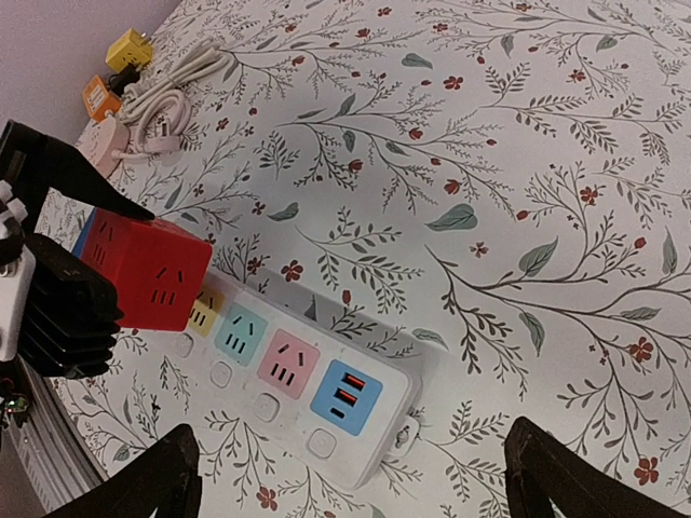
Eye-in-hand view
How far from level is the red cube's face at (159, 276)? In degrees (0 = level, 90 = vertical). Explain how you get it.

Normal (right, down, forward): (0.82, 0.31, -0.49)
Up: (-0.35, -0.31, -0.88)
Result: 87°

